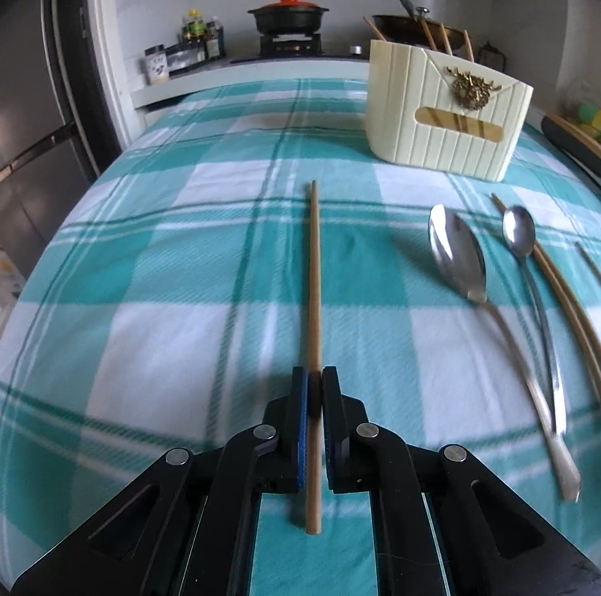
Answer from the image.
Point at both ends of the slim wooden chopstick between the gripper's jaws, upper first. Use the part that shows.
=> (x=314, y=180) and (x=313, y=534)
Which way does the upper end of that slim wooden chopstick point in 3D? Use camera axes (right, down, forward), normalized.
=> (0.03, -0.80, 0.60)
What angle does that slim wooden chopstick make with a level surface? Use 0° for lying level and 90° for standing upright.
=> 1°
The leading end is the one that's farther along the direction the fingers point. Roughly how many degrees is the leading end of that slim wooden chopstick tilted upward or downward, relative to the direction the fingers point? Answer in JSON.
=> {"direction": "up", "degrees": 39}
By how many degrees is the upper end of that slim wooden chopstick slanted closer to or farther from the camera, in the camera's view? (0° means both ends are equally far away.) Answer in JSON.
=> {"direction": "farther", "degrees": 38}
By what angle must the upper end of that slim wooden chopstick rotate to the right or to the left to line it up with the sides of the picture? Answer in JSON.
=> {"turn": "none", "degrees": 0}
